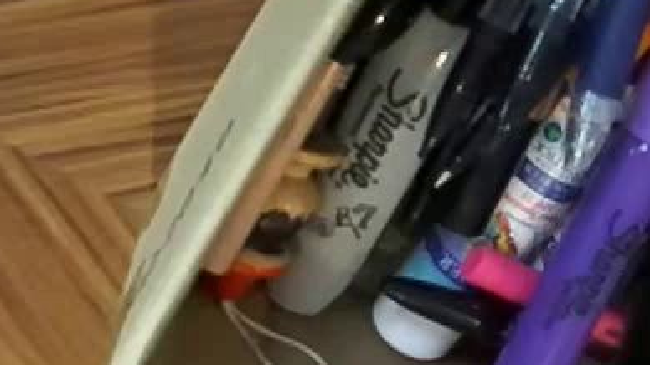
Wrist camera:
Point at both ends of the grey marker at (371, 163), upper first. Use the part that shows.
(435, 13) and (306, 317)
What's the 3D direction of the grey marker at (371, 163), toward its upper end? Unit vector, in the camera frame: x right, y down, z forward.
[0.32, -0.82, -0.48]
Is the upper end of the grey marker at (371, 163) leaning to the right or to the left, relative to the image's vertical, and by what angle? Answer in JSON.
{"direction": "right", "degrees": 23}
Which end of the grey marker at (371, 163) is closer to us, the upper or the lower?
upper
